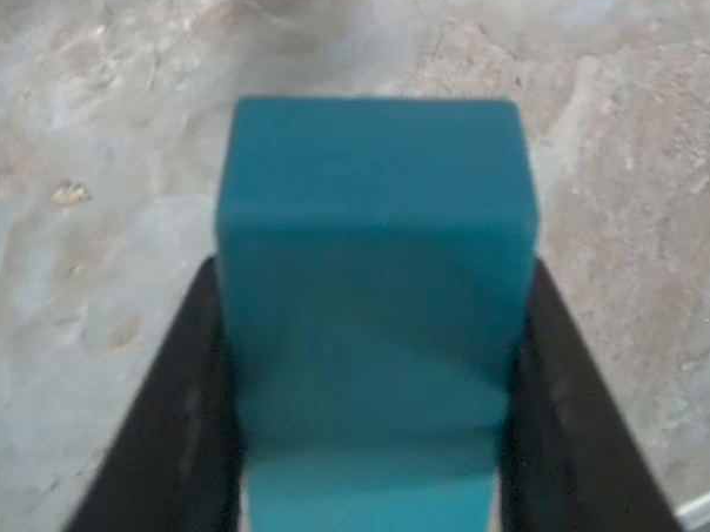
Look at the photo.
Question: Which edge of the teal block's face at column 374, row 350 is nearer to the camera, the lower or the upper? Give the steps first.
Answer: Normal (right, down, forward): [0.00, 0.73, -0.69]
Result: The upper edge

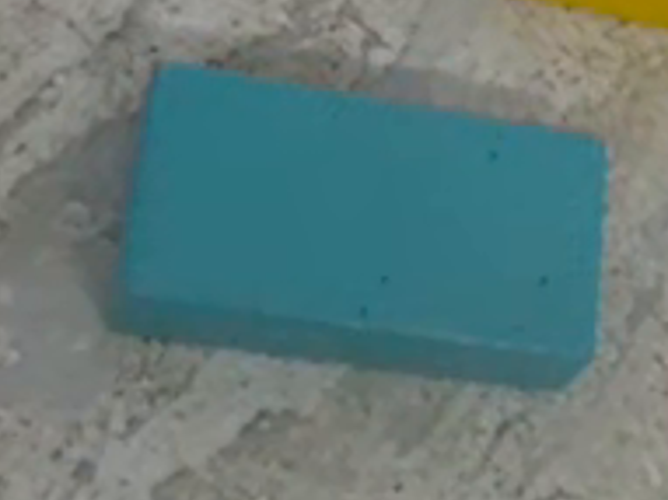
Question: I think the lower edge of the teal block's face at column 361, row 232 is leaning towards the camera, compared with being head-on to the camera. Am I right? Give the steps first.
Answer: Normal (right, down, forward): [0.19, -0.28, -0.94]
Result: Yes

